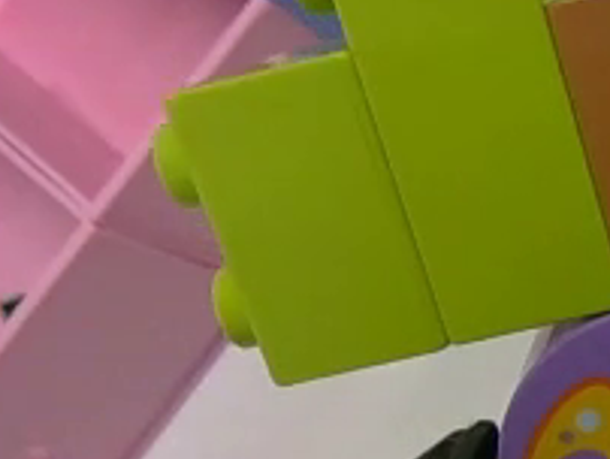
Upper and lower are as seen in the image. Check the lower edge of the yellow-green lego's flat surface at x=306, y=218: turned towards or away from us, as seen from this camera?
away
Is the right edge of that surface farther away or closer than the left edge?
closer
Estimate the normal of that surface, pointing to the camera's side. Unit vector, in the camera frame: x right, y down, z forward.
[-0.32, 0.24, -0.92]
